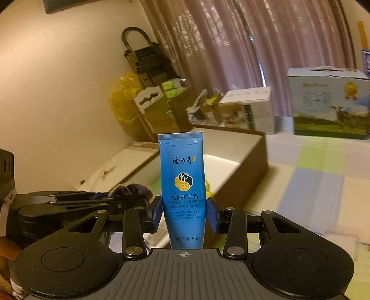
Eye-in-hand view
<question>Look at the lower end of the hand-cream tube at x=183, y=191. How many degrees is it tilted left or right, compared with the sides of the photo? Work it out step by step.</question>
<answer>Ends: lower x=187, y=249; upper x=180, y=132
Result: 3 deg right</answer>
